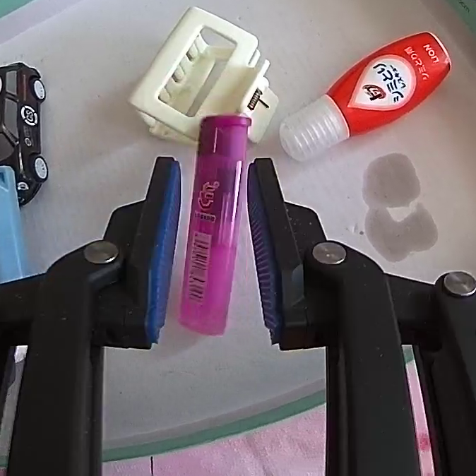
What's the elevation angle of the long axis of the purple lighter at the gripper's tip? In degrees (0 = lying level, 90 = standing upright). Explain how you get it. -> Ends: lower (201, 333); upper (224, 113)
Axis, upper to lower (right, down, forward): (-0.10, 0.97, 0.23)
Up: (-0.17, -0.14, -0.98)
Result: 20 deg
